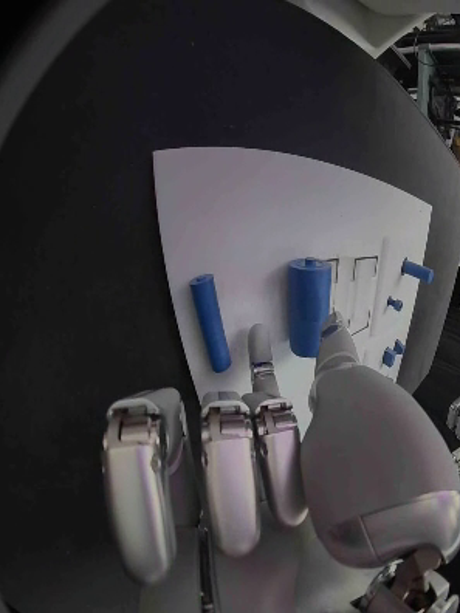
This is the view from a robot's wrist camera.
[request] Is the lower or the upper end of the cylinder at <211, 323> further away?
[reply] Lower
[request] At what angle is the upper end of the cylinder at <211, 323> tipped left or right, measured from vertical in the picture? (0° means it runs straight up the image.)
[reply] 13 degrees left
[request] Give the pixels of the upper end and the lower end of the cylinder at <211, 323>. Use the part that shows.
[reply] <200, 275> and <223, 370>
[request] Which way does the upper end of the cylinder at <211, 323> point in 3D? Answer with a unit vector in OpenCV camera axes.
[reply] (-0.21, -0.90, -0.38)
